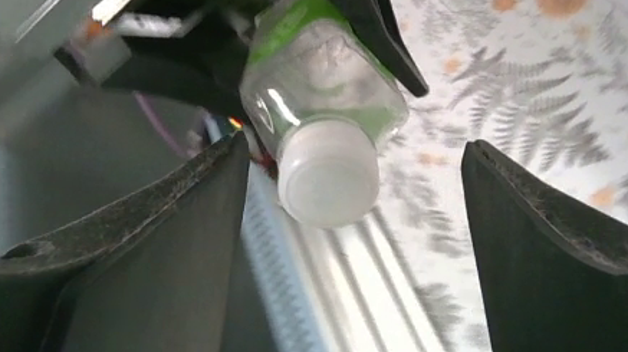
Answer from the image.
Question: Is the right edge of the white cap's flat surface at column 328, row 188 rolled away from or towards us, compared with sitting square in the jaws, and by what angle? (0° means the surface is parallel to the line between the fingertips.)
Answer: 3 degrees away from us

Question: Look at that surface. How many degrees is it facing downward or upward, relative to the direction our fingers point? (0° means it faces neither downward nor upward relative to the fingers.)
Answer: 36 degrees upward

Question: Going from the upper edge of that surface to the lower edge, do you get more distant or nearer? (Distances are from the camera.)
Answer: more distant

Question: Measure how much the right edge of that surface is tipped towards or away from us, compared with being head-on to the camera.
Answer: 0 degrees

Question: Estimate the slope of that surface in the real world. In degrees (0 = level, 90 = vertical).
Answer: 51 degrees

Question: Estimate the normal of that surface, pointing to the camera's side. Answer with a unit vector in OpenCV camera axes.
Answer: x=-0.03, y=0.41, z=-0.91

